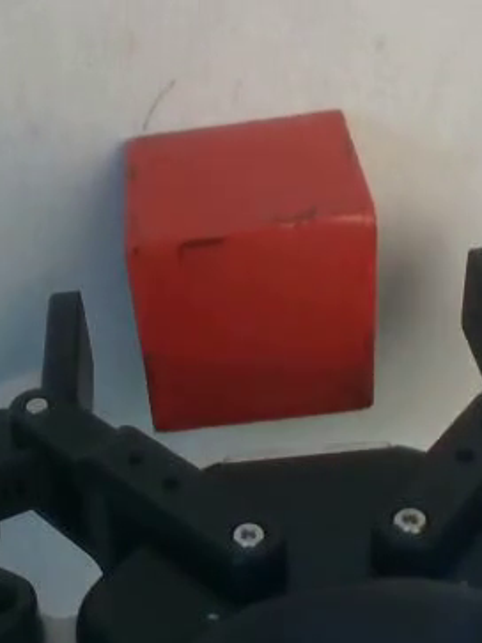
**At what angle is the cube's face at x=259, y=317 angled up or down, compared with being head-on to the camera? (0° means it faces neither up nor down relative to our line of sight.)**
33° down

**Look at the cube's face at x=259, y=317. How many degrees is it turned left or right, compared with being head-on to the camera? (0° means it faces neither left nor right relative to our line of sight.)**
6° right

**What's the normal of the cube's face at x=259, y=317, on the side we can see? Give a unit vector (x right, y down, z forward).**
(0.07, 0.55, -0.83)

